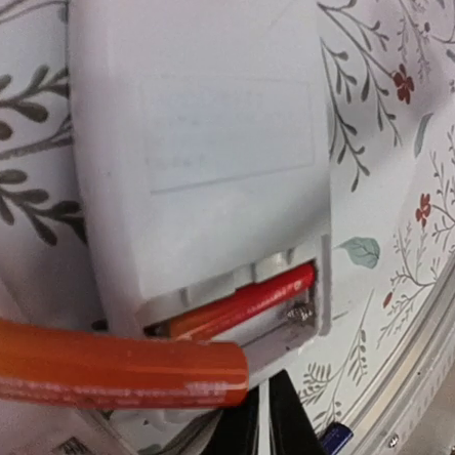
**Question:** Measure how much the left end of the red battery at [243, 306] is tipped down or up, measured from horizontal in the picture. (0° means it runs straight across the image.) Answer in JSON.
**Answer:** {"direction": "down", "degrees": 24}

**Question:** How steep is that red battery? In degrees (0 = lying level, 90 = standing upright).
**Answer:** 1°

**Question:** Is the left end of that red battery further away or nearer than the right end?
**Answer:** nearer

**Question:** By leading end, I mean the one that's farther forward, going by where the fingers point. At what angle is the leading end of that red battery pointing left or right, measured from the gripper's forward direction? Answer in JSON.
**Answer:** {"direction": "right", "degrees": 50}

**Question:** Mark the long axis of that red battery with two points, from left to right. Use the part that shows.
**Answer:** [166, 338] and [318, 270]

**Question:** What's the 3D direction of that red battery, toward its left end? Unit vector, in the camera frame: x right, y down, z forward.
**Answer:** (-0.82, 0.24, -0.51)

